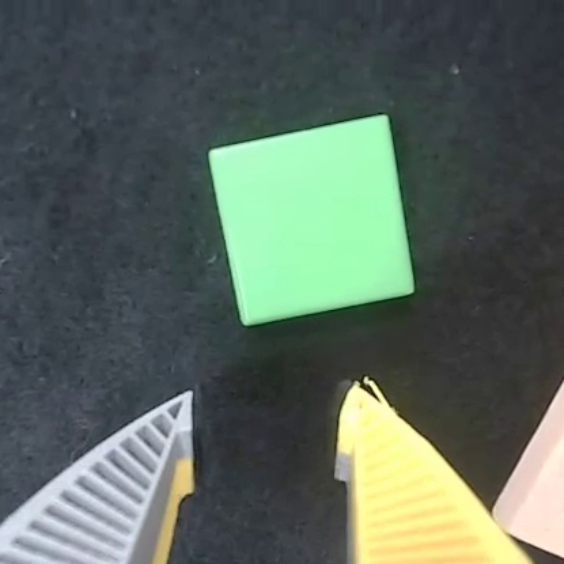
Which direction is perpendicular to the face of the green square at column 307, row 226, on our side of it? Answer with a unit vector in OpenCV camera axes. (0.06, 0.10, -0.99)
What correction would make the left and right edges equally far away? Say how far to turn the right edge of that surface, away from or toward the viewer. Turn it 6 deg toward the viewer.
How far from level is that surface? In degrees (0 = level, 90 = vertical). 2 deg.
